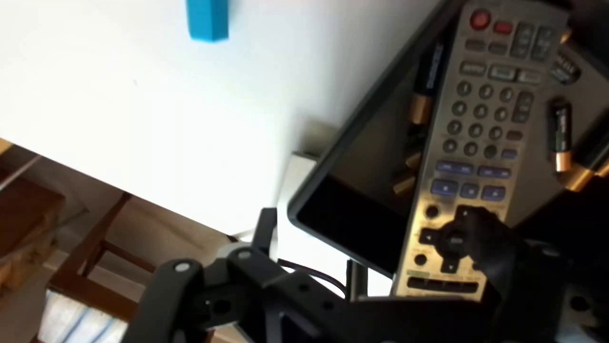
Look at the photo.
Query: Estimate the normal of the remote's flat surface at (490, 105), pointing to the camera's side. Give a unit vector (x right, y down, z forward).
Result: x=0.03, y=0.28, z=-0.96
